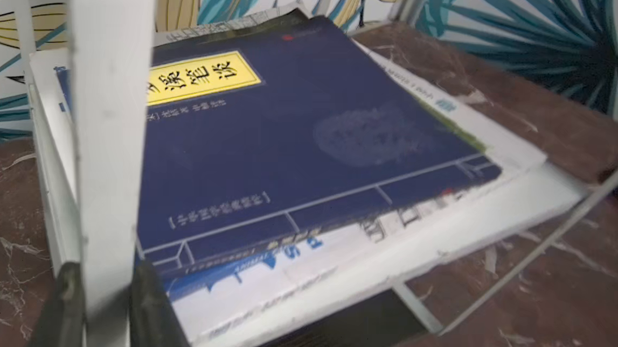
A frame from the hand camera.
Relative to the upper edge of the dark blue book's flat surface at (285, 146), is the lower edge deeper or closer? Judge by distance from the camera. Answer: closer
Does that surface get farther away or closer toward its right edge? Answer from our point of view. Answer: farther away
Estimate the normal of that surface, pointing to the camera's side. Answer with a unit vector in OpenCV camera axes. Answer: x=0.33, y=-0.62, z=-0.71
